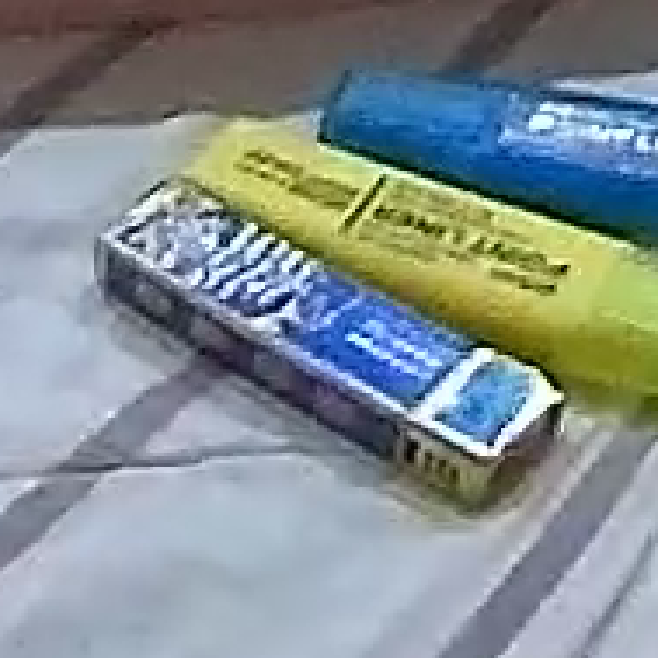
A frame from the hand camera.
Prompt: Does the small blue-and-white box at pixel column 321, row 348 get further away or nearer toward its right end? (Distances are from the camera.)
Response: nearer

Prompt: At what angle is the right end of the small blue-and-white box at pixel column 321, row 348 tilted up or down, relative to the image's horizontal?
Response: down by 30°

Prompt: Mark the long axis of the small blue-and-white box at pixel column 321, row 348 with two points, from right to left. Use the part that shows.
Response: column 535, row 462 and column 113, row 222

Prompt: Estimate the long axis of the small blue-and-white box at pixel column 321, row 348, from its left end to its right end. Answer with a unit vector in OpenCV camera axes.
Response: x=0.79, y=0.52, z=-0.33

